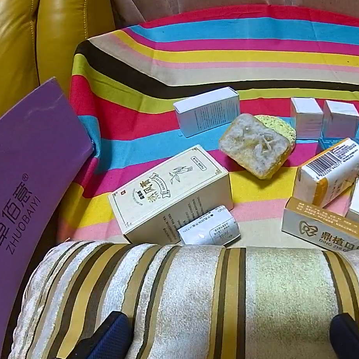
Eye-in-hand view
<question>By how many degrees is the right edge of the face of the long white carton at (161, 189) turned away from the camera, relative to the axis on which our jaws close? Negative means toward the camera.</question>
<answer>-5</answer>
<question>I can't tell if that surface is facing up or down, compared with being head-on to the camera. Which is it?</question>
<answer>Up.</answer>
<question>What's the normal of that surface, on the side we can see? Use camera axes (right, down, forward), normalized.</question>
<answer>[-0.24, -0.67, -0.70]</answer>
